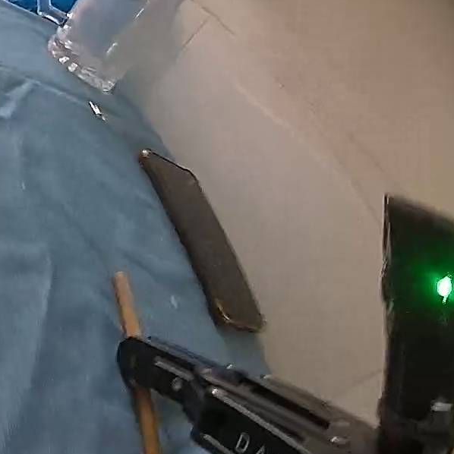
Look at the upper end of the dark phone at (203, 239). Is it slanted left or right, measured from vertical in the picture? left
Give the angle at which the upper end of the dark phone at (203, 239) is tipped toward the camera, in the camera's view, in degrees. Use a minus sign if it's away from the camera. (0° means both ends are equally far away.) -20
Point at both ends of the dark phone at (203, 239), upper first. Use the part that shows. (147, 148) and (248, 335)
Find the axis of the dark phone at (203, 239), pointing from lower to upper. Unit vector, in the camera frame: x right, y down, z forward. x=-0.48, y=-0.81, z=0.33
